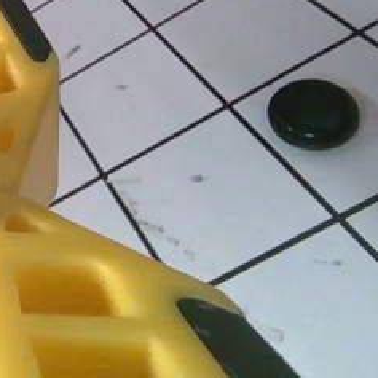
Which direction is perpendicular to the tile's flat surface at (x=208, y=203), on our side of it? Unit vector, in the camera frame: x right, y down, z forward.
(-0.20, -0.49, -0.85)

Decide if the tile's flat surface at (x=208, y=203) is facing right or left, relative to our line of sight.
Left

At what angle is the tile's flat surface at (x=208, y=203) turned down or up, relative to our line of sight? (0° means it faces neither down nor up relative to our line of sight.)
Up by 29°

